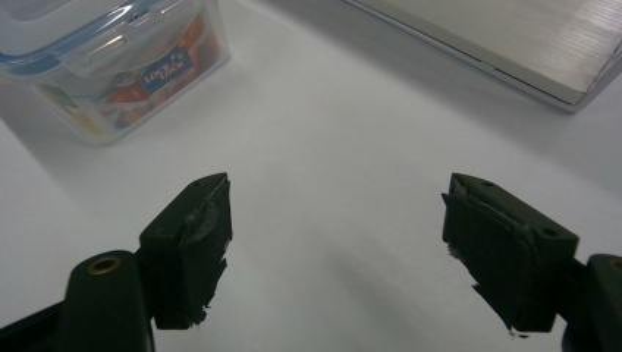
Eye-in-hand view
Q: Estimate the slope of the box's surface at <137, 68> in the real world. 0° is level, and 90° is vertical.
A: 89°
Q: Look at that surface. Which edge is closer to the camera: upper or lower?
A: upper
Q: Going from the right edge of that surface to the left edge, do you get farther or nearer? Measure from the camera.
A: nearer
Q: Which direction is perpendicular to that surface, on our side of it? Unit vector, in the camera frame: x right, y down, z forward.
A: (0.74, 0.56, -0.36)
